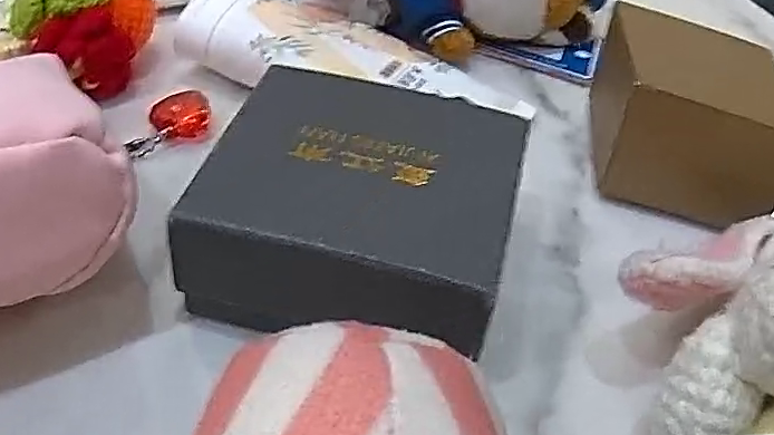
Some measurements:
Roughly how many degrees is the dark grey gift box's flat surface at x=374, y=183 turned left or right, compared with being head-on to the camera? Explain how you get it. Normal (right, down, forward): (0.11, -0.76, -0.65)
Result: 9 degrees right
